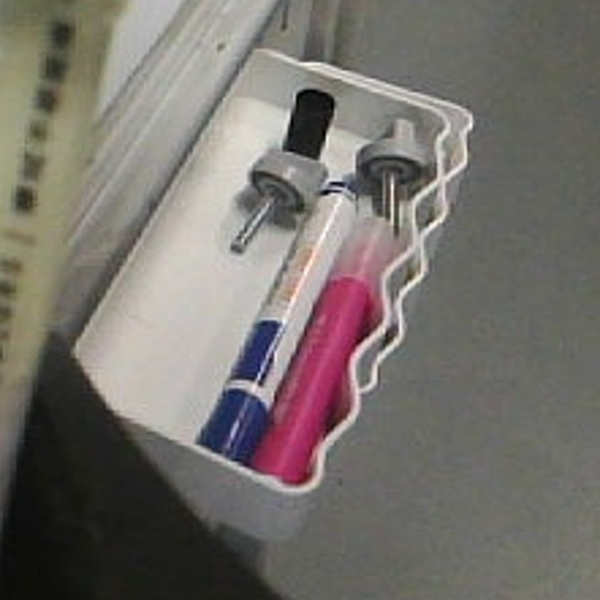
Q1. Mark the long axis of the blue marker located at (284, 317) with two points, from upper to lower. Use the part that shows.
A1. (346, 179) and (222, 457)

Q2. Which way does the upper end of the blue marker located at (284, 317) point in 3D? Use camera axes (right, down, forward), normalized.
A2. (0.29, -0.63, 0.72)

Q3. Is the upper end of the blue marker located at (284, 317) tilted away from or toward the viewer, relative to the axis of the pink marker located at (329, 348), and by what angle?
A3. 0 degrees

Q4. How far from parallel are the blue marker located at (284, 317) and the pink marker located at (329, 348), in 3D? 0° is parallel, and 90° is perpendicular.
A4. 0 degrees

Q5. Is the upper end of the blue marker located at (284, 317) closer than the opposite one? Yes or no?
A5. no

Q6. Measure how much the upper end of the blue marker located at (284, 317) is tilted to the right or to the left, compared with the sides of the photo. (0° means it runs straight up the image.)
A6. right by 24 degrees

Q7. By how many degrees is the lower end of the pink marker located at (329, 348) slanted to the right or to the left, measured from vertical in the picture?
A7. left by 22 degrees

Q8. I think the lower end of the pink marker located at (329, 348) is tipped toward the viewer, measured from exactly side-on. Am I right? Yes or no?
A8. yes

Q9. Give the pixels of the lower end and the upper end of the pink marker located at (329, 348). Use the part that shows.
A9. (274, 480) and (382, 219)

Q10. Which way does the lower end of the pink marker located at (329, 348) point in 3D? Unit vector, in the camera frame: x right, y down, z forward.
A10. (-0.29, 0.63, -0.72)

